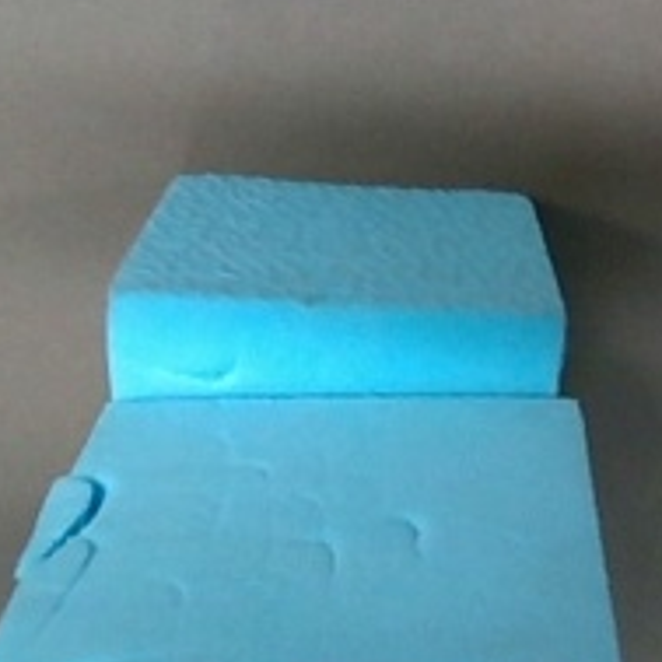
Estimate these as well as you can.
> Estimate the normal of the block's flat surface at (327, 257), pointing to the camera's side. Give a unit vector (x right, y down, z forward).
x=0.05, y=-0.93, z=-0.37
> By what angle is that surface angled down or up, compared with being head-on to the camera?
up by 72 degrees
